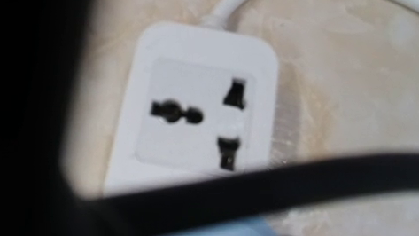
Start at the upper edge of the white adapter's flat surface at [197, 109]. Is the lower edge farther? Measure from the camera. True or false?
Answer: false
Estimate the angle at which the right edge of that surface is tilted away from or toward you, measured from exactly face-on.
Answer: 5° away from me
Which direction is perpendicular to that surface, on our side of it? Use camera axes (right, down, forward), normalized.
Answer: [0.10, -0.22, -0.97]
